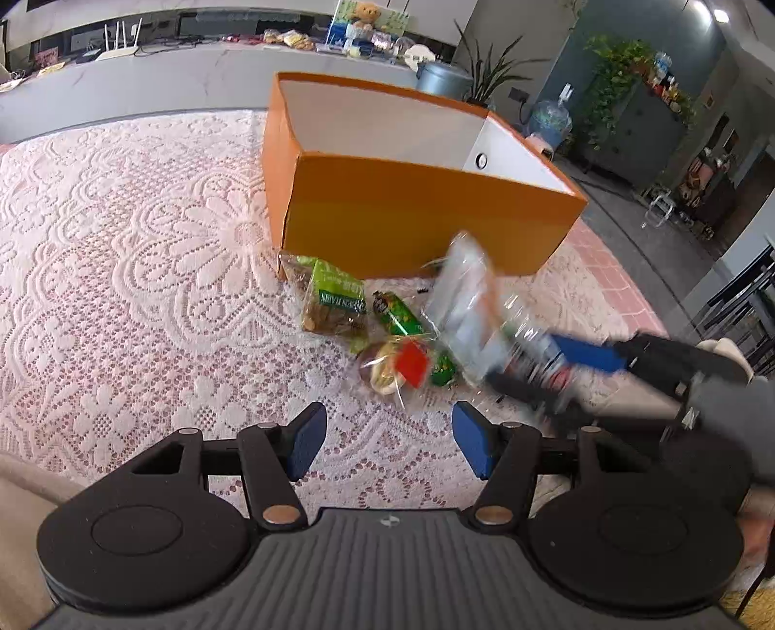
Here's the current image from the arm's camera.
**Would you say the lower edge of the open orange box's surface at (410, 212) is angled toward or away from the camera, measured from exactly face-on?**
Away

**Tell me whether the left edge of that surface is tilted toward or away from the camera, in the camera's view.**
Toward

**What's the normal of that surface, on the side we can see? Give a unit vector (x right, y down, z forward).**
x=0.31, y=0.78, z=-0.54

